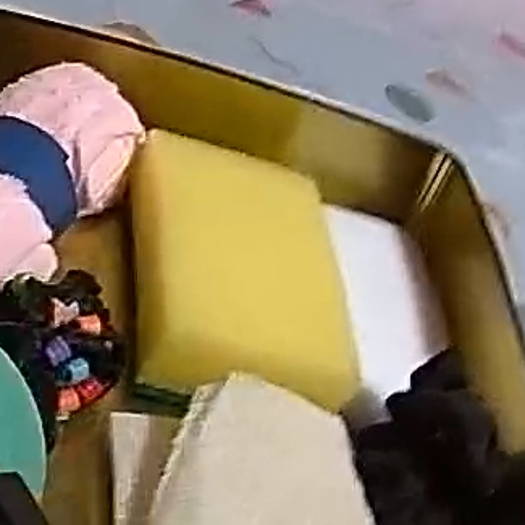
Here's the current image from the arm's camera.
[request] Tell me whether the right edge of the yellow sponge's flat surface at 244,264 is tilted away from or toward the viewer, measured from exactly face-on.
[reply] Away
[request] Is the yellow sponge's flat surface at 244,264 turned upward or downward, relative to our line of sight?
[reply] Up
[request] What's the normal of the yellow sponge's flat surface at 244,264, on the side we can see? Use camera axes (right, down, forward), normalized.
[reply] [0.44, -0.68, -0.59]
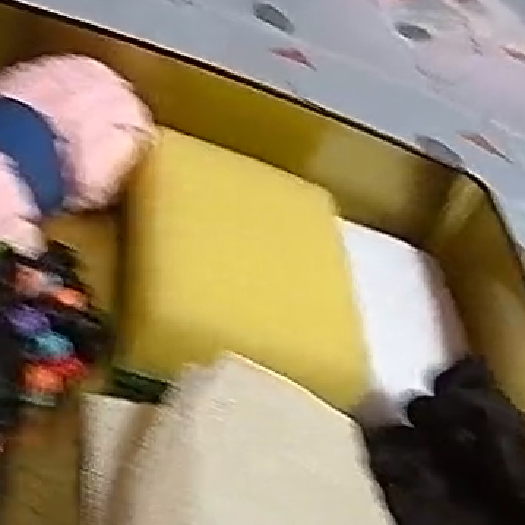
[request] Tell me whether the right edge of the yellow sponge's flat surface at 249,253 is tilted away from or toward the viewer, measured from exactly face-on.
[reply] Away
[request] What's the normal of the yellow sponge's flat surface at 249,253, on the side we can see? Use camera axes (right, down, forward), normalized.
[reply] [0.44, -0.71, -0.54]
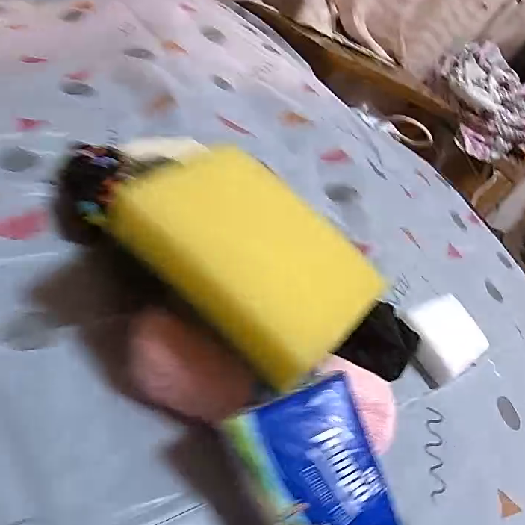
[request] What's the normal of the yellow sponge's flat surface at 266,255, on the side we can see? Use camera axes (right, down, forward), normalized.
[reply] [0.39, -0.56, -0.73]
